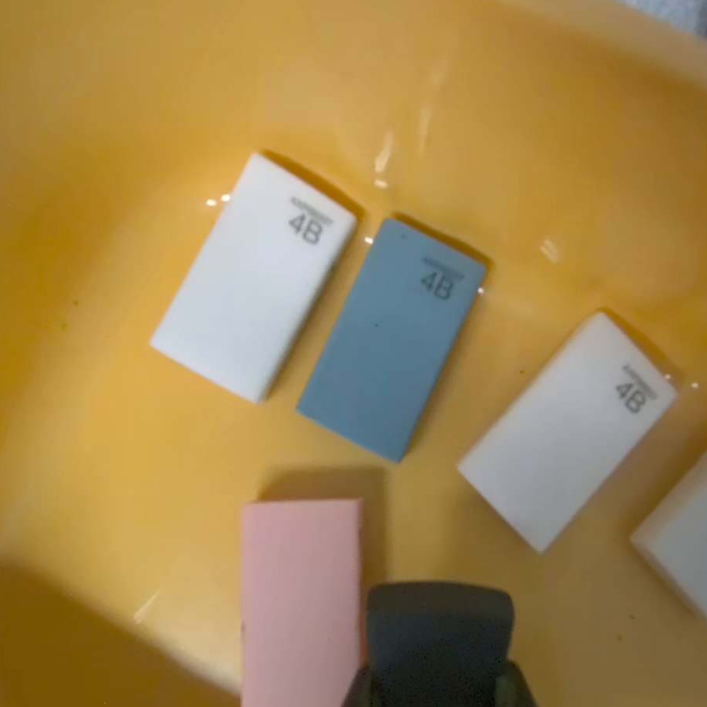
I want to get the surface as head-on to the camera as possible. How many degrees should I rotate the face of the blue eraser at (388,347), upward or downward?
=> Turn it down by 5 degrees.
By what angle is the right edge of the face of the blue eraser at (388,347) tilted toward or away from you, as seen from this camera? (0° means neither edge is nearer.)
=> Toward by 2 degrees.
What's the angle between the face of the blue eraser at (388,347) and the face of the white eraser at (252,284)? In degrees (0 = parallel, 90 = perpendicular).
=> 1 degree.
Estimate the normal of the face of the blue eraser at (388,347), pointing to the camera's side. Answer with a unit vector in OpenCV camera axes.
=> x=-0.10, y=-0.07, z=-0.99
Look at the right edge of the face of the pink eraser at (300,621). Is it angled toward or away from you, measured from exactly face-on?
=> Toward.
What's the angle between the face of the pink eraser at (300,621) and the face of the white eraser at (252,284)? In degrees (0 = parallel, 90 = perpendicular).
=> 6 degrees.
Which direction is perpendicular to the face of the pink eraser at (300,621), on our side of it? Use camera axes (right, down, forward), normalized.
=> x=-0.14, y=-0.15, z=-0.98
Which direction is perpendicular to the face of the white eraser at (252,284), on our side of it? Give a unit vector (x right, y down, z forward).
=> x=-0.08, y=-0.06, z=-1.00
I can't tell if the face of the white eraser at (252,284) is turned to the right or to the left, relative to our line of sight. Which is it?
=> Left.
